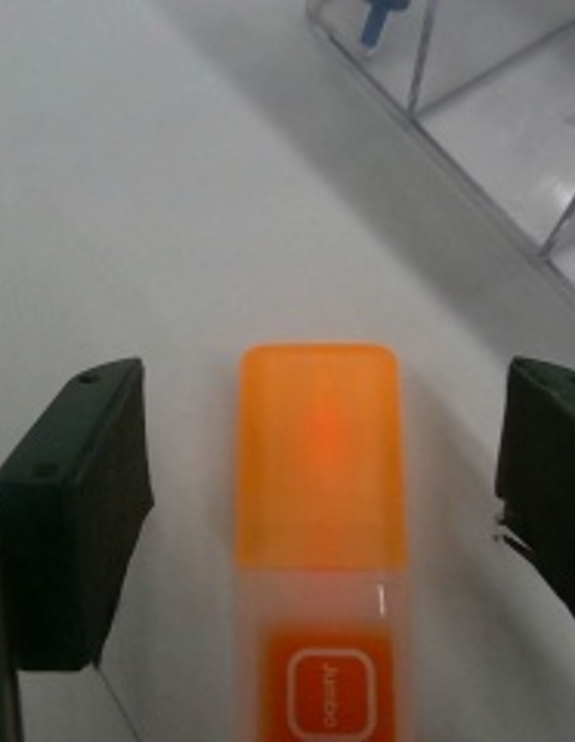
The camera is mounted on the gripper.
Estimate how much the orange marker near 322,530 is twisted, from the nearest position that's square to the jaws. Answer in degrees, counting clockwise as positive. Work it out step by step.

Ends: upper 315,345; lower 330,740
Axis, lower to upper (right, down, forward): [-0.02, -0.94, 0.33]
Fingers: [-0.04, -0.31, 0.95]
Result: -1

